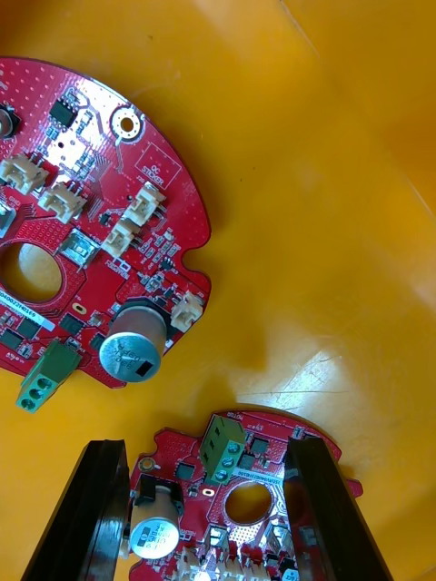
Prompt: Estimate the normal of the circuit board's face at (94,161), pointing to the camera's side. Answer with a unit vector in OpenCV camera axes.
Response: [0.00, 0.45, -0.90]

